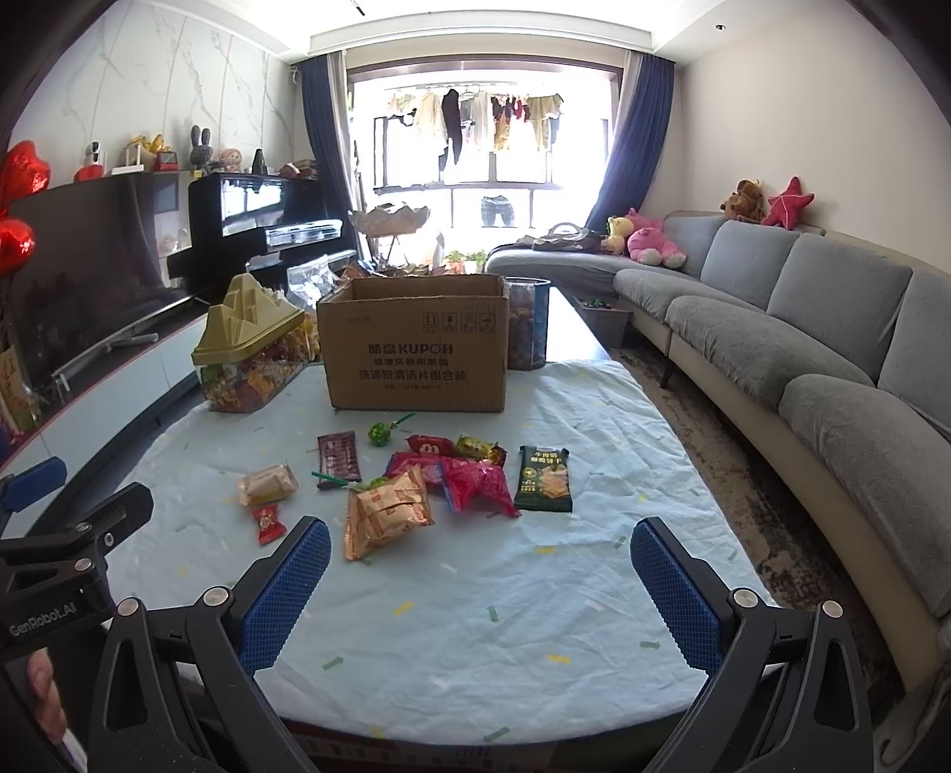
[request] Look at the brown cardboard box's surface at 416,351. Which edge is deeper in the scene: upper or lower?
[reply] the lower edge
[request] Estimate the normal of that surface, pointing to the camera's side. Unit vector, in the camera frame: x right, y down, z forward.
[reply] (-0.04, 0.48, -0.88)
